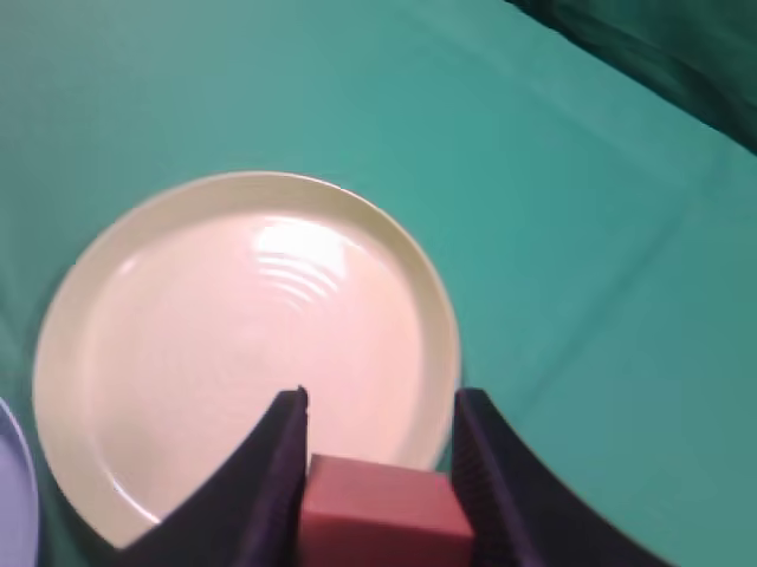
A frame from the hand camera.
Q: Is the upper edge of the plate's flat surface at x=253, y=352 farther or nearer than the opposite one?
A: Farther
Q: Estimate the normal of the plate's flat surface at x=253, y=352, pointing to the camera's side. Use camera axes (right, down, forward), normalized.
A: [0.02, -0.50, -0.87]
